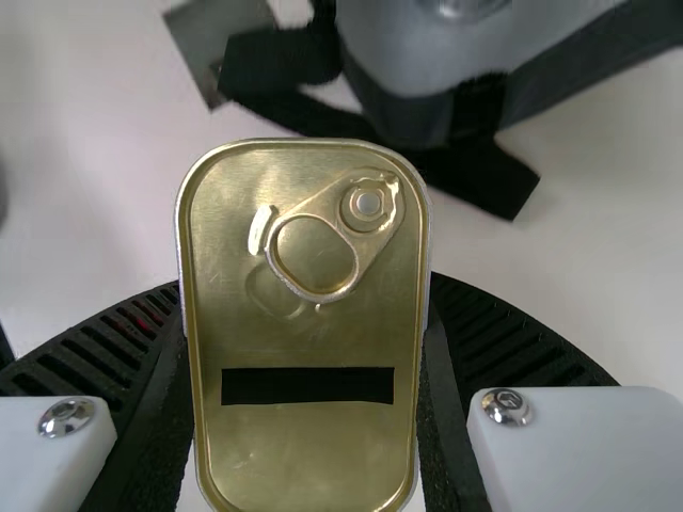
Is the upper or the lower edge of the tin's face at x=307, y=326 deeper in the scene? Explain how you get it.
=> Normal (right, down, forward): (0.01, 0.14, -0.99)
Result: lower
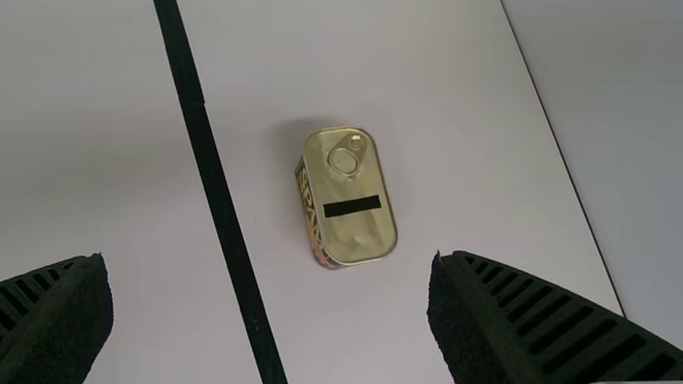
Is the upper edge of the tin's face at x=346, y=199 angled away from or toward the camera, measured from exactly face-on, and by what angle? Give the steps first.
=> Normal (right, down, forward): (0.26, -0.27, -0.93)
Result: away by 16 degrees
